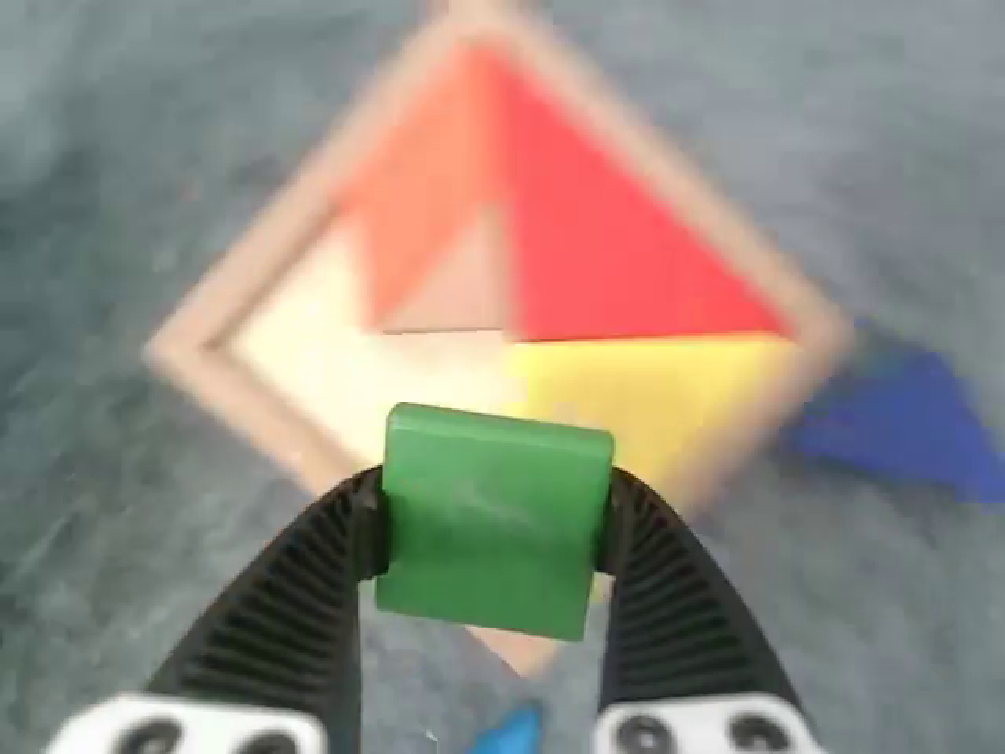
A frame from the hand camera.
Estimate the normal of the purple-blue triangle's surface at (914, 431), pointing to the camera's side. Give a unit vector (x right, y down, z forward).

(0.05, 0.06, -1.00)

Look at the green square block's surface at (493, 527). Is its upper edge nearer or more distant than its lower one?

Nearer.

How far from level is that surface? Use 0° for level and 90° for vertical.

11 deg.

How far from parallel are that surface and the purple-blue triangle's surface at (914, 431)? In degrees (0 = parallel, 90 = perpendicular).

12 deg.

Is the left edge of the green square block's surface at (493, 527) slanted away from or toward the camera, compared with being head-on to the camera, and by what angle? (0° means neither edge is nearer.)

7 deg away.

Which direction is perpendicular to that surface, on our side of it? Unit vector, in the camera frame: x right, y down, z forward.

(-0.10, 0.21, -0.97)

